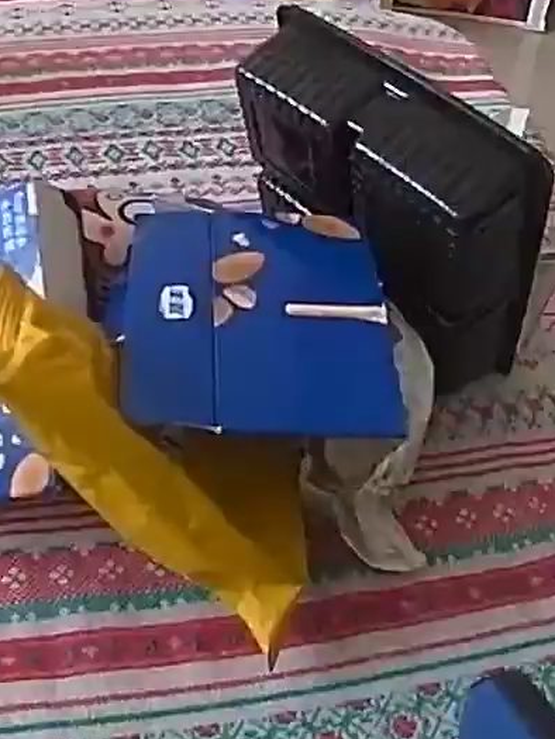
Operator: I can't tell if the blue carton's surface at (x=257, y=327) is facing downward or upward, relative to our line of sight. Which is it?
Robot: Up
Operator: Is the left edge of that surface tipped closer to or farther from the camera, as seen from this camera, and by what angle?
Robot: 7 degrees closer
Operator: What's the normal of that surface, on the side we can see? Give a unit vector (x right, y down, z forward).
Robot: (0.11, -0.69, -0.72)
